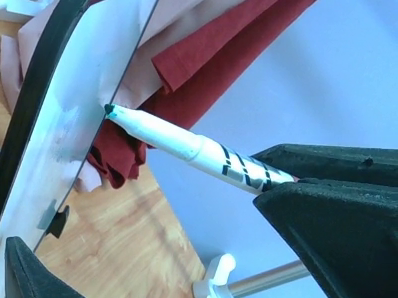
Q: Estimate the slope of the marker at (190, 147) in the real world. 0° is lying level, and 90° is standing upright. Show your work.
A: Ends: right (288, 193); left (104, 108)
Axis, left to right (right, down, forward): [0.79, 0.41, 0.45]
Up: [0.87, -0.46, -0.16]
Result: 25 degrees
